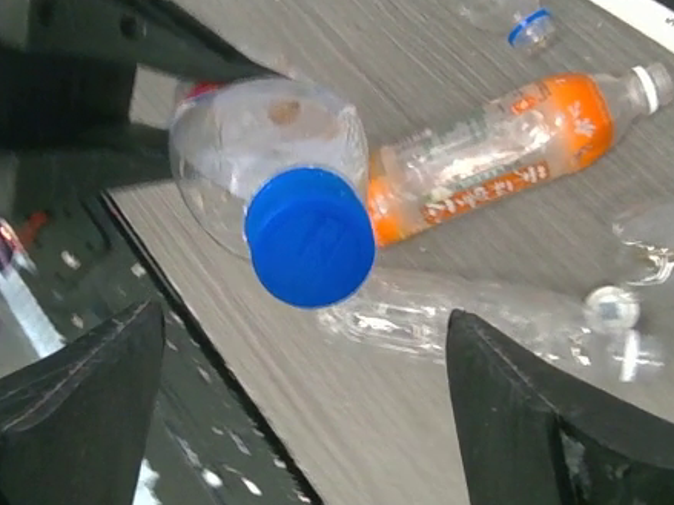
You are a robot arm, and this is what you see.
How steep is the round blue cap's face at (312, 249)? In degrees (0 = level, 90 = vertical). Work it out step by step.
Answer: Normal (right, down, forward): [0.03, 0.24, -0.97]
Up: [-0.31, -0.09, -0.95]
Result: 27°.
